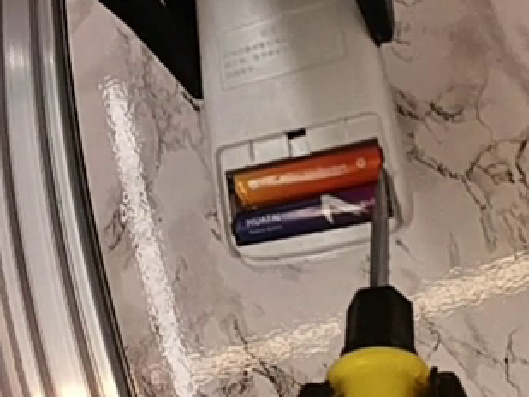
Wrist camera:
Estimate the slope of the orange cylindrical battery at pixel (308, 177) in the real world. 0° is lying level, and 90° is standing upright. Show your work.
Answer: Ends: right (383, 161); left (234, 192)
Axis, left to right (right, down, forward): x=0.93, y=-0.19, z=-0.31
Up: x=-0.14, y=-0.20, z=-0.97
Result: 12°
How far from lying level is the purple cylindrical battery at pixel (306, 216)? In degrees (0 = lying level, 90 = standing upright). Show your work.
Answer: Ends: right (379, 201); left (233, 231)
Axis, left to right (right, down, forward): x=0.93, y=-0.20, z=-0.30
Up: x=-0.14, y=-0.20, z=-0.97
Result: 11°
